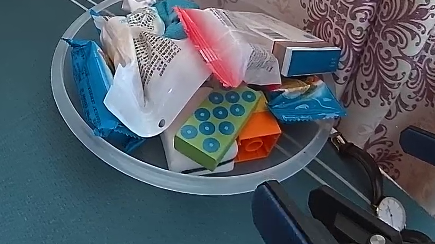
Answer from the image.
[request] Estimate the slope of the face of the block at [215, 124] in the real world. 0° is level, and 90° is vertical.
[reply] 4°
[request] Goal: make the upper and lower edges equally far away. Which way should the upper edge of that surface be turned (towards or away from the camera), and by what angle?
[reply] turn it towards the camera by 35°
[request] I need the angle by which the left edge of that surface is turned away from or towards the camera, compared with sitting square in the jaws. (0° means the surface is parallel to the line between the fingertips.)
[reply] away from the camera by 6°
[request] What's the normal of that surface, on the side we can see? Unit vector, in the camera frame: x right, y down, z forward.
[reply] (0.15, -0.57, -0.81)
